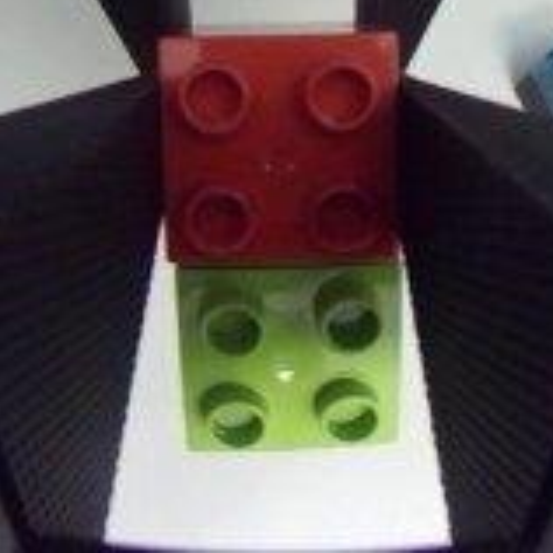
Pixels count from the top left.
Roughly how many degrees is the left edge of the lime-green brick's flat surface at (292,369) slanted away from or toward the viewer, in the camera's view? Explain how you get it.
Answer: Normal (right, down, forward): (0.05, 0.29, -0.96)
Result: Toward the viewer by 4°.
